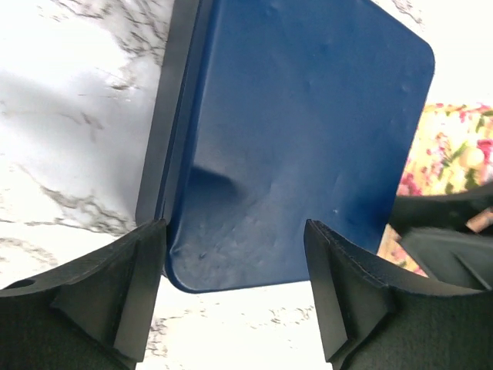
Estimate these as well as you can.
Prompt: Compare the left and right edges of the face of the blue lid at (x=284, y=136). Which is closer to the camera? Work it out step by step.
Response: Normal (right, down, forward): (0.50, 0.26, -0.83)
Result: The left edge.

